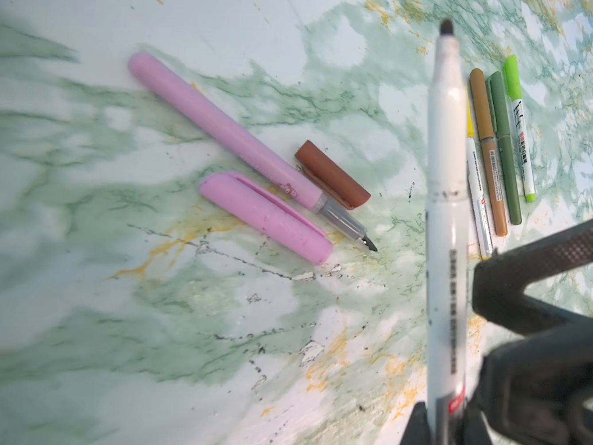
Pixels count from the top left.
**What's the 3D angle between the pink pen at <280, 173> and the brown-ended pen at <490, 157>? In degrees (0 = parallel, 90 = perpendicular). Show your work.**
Ends: left <130, 57>; right <378, 247>
Axis, right to left (right, down, forward): [-0.81, -0.56, -0.17]
Other ends: upper <475, 69>; lower <503, 236>
Other axis, lower to upper: [-0.17, -0.98, 0.12]
Result: 48 degrees

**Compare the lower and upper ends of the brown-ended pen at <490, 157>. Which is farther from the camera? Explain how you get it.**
Ends: lower <503, 236>; upper <475, 69>
Axis, upper to lower (right, down, forward): [0.17, 0.98, -0.12]
Result: the upper end

